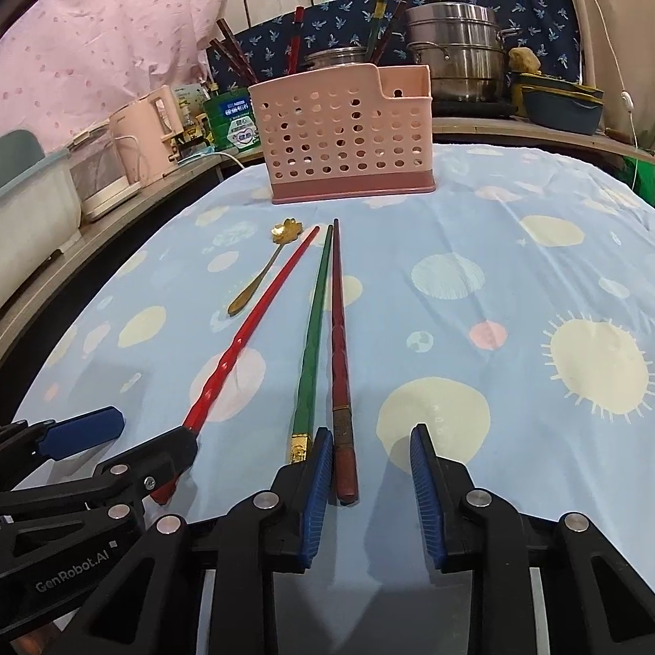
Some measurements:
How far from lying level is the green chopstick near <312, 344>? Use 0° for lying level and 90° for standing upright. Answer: 1°
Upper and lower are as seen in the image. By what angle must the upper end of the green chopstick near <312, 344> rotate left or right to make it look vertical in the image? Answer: turn it 7° left
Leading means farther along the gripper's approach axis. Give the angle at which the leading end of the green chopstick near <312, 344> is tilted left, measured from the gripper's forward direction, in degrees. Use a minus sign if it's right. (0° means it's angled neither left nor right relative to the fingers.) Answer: 3
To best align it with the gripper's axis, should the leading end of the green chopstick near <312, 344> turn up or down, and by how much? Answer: turn it 31° down
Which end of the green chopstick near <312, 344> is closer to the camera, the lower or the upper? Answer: the lower end
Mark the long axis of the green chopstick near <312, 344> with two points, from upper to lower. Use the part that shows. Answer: <330, 226> and <300, 463>
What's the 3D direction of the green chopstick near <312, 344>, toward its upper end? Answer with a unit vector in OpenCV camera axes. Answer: (0.06, -0.66, 0.75)
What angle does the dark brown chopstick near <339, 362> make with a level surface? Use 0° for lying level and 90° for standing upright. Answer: 1°
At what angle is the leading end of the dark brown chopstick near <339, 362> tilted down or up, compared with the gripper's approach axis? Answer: 31° up
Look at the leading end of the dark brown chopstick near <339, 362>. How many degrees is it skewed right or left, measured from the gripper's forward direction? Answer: 7° left
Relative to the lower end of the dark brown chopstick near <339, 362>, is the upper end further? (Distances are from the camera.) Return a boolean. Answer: true
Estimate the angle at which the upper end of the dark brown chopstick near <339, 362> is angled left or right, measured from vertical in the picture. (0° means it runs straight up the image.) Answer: 2° left
